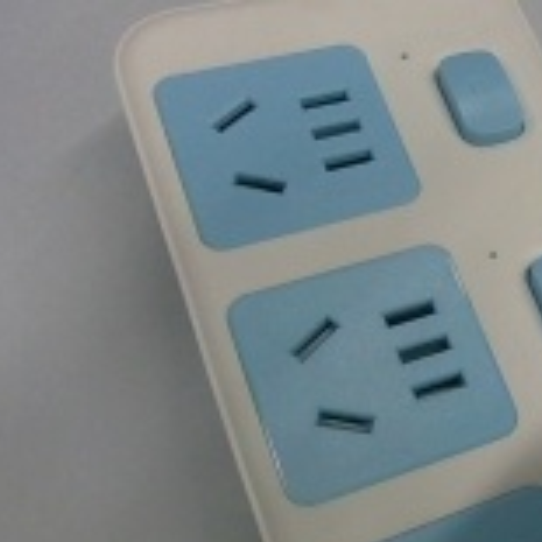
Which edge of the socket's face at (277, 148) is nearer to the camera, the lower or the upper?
The lower edge.
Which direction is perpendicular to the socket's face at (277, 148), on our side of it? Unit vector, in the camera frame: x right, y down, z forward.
x=-0.19, y=-0.48, z=-0.85
